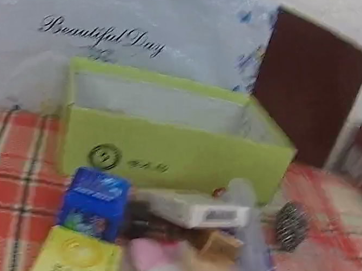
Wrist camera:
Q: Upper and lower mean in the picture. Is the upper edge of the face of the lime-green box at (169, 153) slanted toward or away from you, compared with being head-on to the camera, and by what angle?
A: Toward by 34 degrees
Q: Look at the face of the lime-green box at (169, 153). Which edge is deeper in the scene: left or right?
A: Right
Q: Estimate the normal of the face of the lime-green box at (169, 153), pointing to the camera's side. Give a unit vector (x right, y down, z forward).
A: (0.21, 0.51, -0.83)
